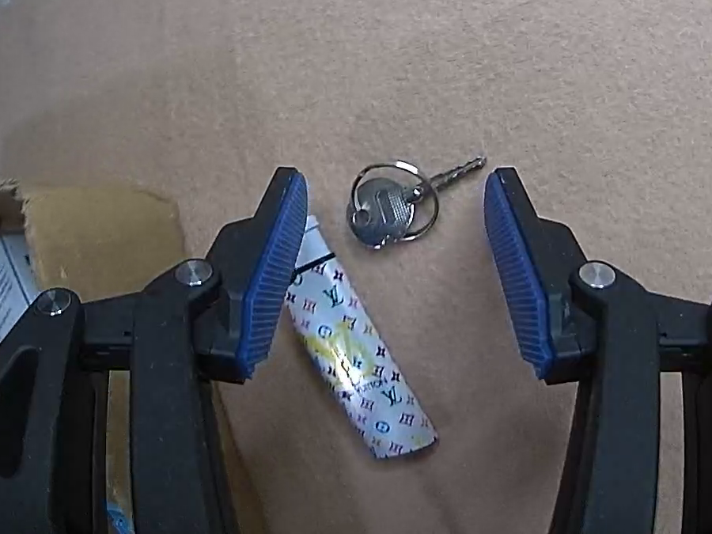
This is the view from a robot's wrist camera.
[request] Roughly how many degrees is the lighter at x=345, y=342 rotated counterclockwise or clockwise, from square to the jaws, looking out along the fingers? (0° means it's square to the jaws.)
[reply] Counterclockwise by 28°
